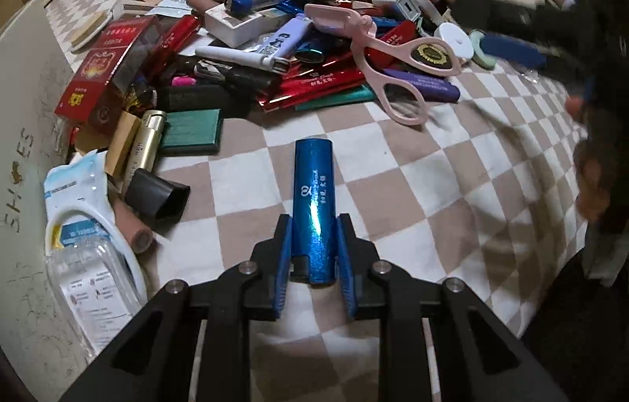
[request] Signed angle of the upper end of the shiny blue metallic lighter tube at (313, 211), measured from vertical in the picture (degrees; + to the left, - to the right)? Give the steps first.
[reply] Ends: upper (311, 138); lower (316, 283)
Result: 2
